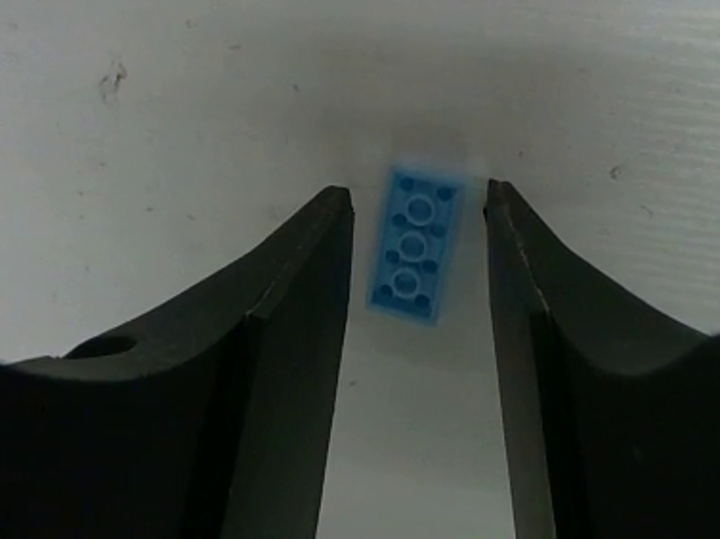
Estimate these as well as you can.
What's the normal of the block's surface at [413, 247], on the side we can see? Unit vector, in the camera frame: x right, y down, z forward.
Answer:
x=-0.30, y=0.33, z=-0.90
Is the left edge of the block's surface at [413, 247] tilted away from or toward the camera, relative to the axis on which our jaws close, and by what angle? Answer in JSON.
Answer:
{"direction": "away", "degrees": 11}
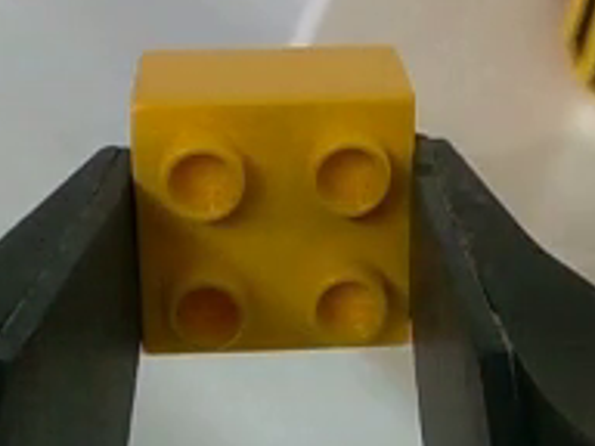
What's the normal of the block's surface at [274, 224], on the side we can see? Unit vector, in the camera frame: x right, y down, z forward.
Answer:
x=0.04, y=0.41, z=-0.91
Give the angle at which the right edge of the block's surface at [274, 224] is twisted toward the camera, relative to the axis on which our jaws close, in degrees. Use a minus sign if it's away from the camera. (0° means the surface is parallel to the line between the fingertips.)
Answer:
-4
